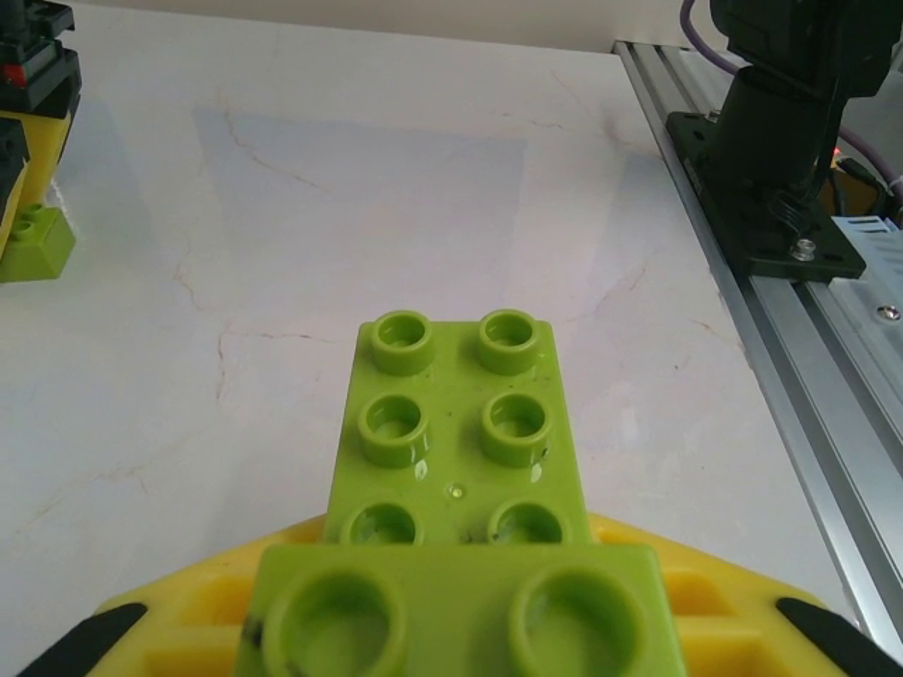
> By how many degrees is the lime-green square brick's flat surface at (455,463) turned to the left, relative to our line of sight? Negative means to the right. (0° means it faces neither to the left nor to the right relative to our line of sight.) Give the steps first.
Normal (right, down, forward): [0.00, -0.71, -0.71]
Result: 0
